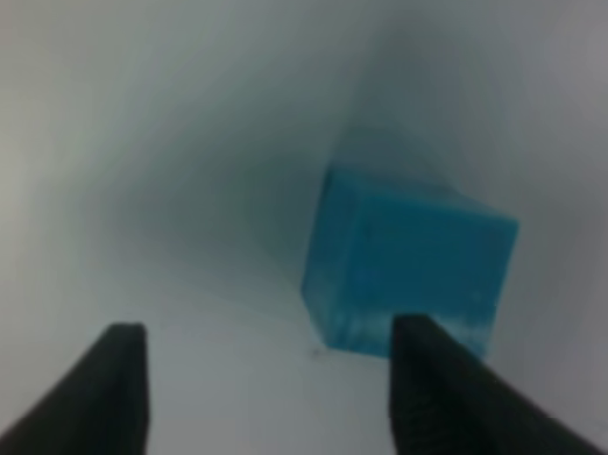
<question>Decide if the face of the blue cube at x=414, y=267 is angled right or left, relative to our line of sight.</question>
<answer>right</answer>
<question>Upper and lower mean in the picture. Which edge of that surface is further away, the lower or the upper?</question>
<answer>lower</answer>
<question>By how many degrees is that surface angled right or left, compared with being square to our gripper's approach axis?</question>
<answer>right by 4 degrees</answer>
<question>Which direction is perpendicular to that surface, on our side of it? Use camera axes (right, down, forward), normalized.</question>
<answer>(0.19, 0.21, -0.96)</answer>
